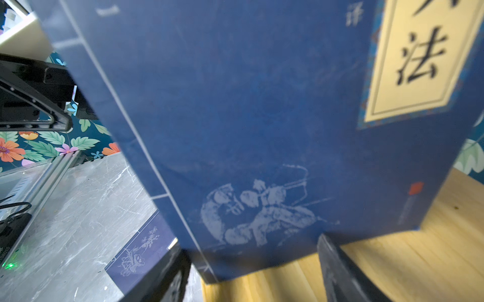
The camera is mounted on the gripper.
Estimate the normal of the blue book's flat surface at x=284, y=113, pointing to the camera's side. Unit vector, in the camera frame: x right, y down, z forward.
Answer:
(0.06, 0.49, -0.87)
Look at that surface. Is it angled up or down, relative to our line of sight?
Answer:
Down.
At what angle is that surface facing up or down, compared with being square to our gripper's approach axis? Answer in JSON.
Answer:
{"direction": "down", "degrees": 1}
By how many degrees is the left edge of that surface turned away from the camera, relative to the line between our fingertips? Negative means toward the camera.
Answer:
-6
